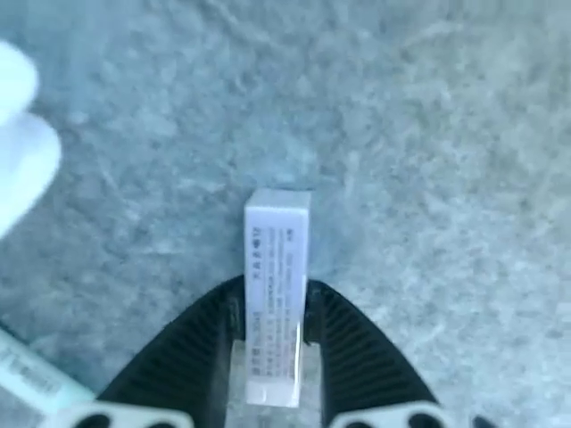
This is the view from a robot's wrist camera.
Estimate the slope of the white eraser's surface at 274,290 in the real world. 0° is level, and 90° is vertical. 6 degrees
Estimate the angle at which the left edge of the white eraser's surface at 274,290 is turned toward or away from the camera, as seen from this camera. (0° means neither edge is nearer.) Away by 7 degrees
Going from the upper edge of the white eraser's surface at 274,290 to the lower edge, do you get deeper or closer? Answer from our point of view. Deeper
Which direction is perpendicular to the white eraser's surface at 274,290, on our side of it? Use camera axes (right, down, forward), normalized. [-0.08, 0.41, -0.91]
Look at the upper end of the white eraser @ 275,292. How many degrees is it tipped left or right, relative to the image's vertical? Right by 2 degrees
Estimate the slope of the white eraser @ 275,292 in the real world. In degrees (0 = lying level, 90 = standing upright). 5 degrees
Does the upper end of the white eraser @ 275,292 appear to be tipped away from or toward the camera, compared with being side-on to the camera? Toward
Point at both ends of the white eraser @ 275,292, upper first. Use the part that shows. 278,189 and 272,407
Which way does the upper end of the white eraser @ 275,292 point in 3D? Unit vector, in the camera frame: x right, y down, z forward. [0.03, -0.91, -0.42]
